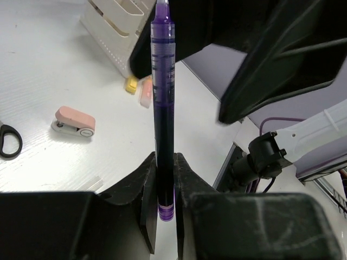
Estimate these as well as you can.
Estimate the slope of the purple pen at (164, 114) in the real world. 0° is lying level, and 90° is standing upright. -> 51°
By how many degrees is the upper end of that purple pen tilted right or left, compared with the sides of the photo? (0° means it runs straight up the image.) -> left by 1°
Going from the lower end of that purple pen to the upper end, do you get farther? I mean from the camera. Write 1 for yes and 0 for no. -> 0
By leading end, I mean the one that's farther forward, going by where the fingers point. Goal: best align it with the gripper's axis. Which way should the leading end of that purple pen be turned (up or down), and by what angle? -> turn it down by 69°
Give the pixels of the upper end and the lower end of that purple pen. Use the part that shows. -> (162, 0) and (166, 220)
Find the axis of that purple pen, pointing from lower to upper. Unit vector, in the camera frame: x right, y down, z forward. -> x=0.01, y=-0.87, z=-0.49
